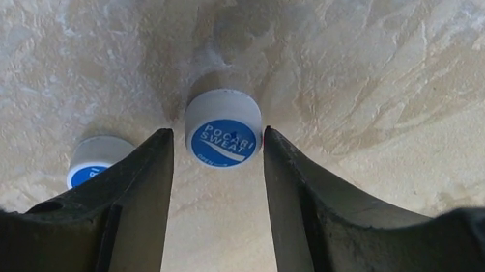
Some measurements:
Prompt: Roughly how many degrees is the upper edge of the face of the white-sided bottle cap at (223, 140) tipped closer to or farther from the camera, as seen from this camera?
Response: Closer by 39°.

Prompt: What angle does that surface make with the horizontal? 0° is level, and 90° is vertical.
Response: 5°.

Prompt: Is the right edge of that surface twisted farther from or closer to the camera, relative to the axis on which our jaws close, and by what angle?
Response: Farther by 2°.

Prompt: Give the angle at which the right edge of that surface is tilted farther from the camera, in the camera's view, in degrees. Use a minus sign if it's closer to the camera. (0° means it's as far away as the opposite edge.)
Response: 3

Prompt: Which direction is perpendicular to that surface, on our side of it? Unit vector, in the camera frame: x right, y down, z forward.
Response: x=0.08, y=0.62, z=-0.78

